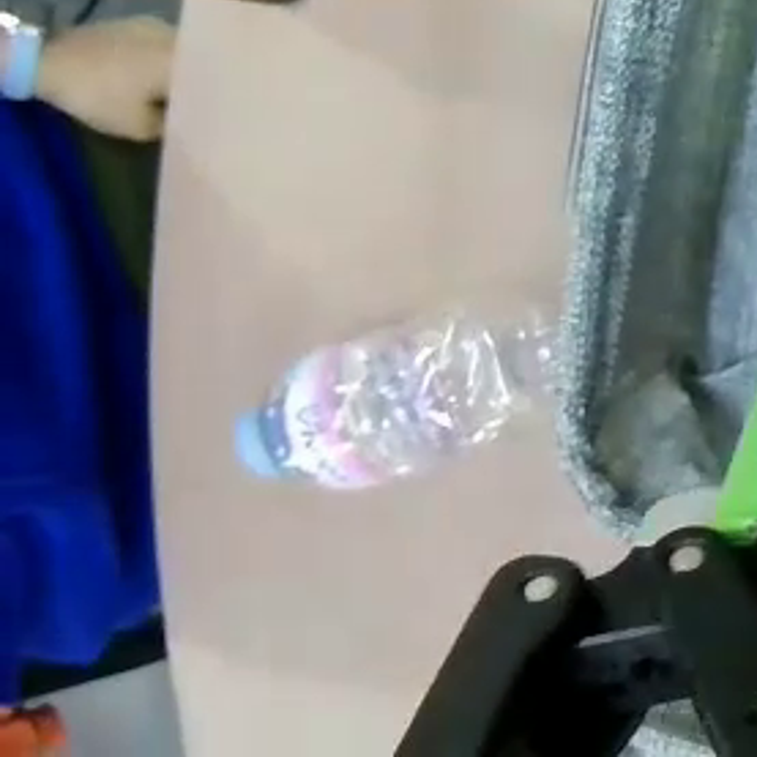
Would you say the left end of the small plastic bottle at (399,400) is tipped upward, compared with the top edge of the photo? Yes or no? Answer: no
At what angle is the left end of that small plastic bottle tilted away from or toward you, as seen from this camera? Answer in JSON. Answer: {"direction": "away", "degrees": 42}
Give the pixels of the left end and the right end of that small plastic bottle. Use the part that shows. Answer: (240,461) and (558,337)
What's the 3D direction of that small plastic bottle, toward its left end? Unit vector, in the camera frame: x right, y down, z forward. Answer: x=-0.69, y=0.29, z=0.66
